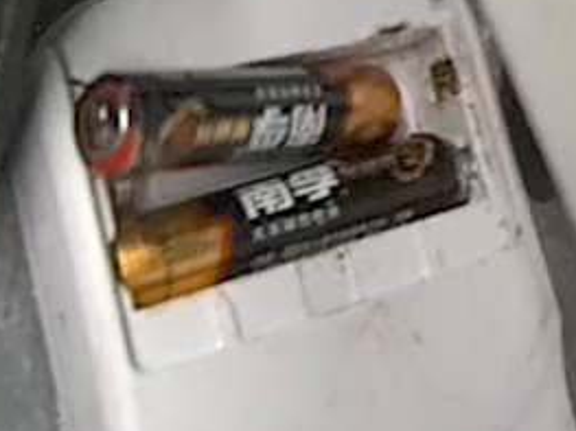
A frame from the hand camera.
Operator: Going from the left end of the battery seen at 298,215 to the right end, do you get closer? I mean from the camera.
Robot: nope
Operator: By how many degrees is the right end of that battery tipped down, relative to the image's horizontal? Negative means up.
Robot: -17
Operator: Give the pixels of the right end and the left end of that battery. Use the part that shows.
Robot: 467,163 and 115,271
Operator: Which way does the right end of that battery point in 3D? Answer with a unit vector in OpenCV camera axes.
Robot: x=0.88, y=-0.23, z=0.41
